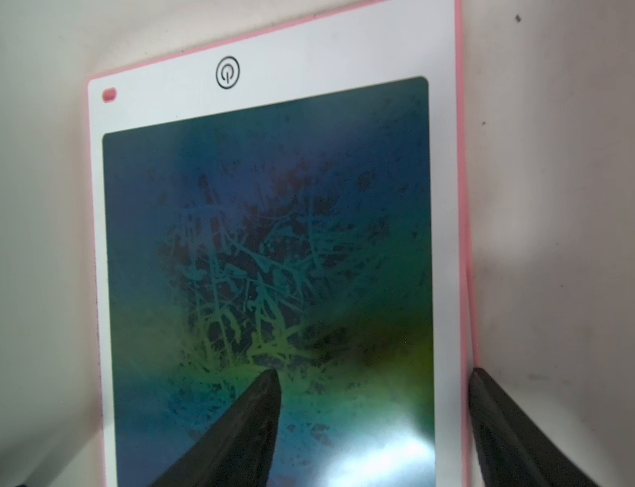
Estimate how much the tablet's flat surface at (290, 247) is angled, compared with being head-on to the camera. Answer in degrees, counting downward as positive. 6
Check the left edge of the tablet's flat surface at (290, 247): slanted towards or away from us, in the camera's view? Away
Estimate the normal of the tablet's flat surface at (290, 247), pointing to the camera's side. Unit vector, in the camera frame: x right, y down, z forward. x=-0.44, y=0.08, z=-0.89
